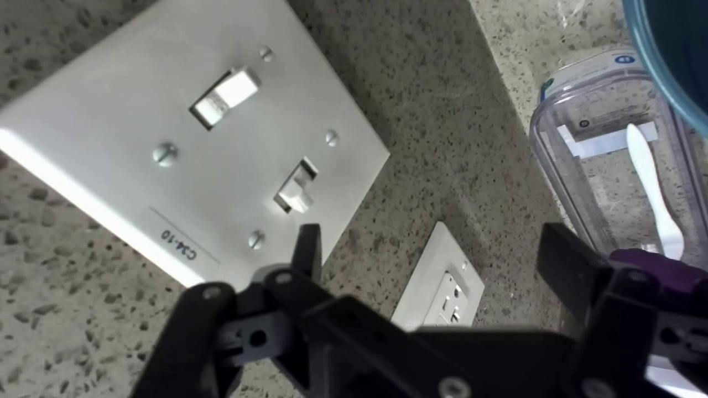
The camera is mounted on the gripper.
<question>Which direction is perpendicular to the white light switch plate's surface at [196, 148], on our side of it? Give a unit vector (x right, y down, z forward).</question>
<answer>[0.71, -0.05, -0.70]</answer>
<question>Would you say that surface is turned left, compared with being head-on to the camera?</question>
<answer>No.</answer>
